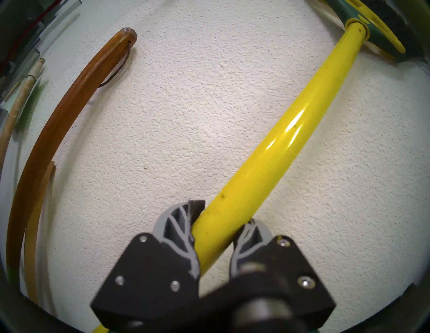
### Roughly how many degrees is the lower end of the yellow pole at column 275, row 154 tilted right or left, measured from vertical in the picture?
35° left

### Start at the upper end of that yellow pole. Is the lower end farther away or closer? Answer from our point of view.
closer

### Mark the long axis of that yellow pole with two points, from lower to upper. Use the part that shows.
column 189, row 263 and column 359, row 22

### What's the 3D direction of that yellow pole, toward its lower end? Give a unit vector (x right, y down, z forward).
x=-0.63, y=0.76, z=-0.13

